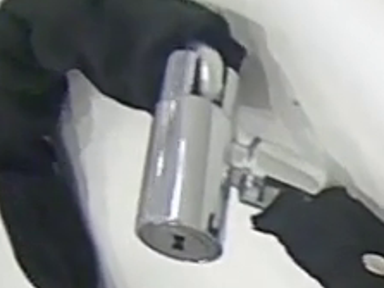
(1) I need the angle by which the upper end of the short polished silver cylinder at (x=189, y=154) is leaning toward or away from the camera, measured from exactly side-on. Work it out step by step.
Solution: Ends: upper (x=208, y=46); lower (x=173, y=258)
Axis, lower to upper (right, down, forward): x=0.21, y=-0.82, z=0.53
Result: away by 32 degrees
